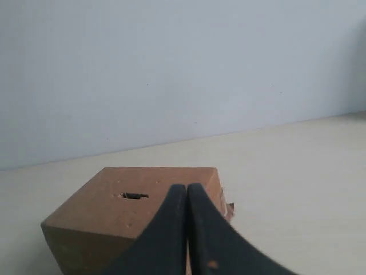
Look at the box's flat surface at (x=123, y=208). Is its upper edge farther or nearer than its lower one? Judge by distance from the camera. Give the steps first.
Normal (right, down, forward): [-0.25, -0.88, -0.41]
Result: farther
